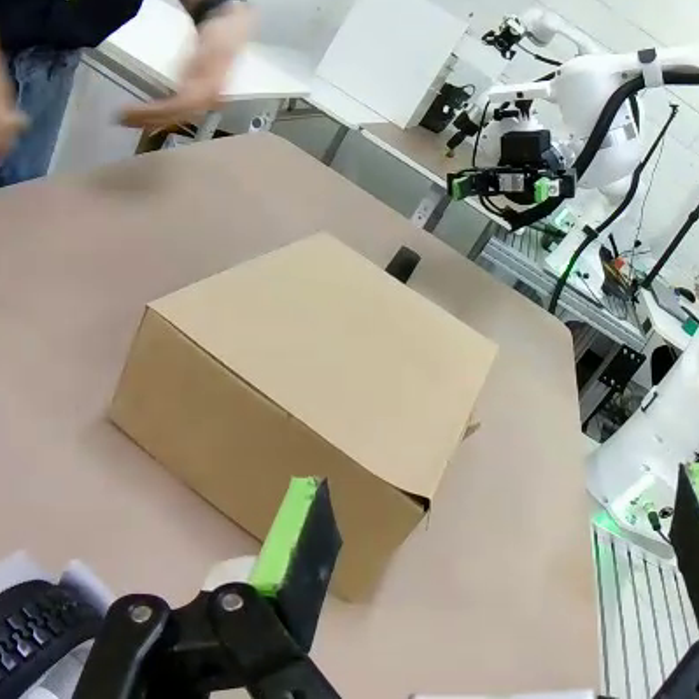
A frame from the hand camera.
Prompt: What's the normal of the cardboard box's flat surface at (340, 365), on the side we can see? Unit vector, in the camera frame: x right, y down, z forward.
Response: x=0.48, y=-0.74, z=-0.48

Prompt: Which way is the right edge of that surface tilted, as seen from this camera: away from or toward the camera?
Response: away

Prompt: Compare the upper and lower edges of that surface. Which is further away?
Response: upper

